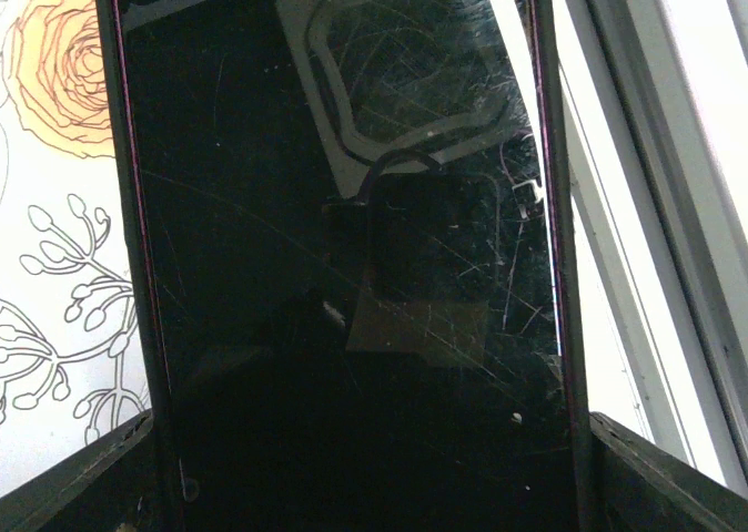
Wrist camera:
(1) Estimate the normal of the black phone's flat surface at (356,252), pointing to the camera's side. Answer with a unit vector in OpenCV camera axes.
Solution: (-0.03, 0.05, -1.00)
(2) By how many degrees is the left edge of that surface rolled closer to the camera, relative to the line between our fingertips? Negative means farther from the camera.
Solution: -1
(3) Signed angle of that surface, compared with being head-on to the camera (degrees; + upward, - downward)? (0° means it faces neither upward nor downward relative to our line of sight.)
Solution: -1
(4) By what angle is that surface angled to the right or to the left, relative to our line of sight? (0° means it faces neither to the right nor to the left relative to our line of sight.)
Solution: 4° left
